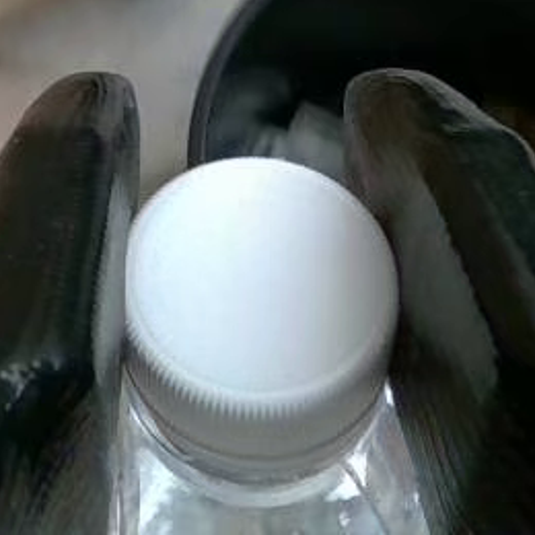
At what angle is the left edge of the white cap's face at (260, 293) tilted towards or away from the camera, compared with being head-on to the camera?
3° towards
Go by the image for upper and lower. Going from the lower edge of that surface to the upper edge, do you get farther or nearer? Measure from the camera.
farther
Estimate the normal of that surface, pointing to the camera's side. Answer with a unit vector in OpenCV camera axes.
x=0.05, y=-0.50, z=-0.87
